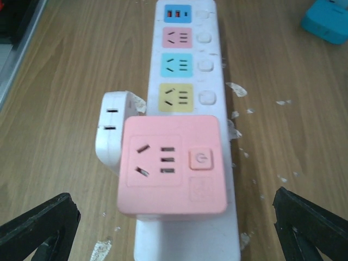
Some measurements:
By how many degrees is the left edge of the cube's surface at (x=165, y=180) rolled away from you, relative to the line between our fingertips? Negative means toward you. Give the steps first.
Normal (right, down, forward): [-0.03, -0.43, -0.90]
Line between the fingertips: [1.00, -0.01, -0.01]
Result: 1
